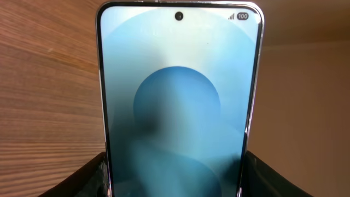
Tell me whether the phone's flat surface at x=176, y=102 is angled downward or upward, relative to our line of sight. Down
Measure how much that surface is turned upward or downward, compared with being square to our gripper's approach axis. 13 degrees up
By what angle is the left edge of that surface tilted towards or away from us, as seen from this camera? 1 degree towards
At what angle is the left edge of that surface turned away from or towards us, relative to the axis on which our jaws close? 1 degree towards
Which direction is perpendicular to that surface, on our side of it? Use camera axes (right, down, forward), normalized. (0.01, 0.22, -0.98)
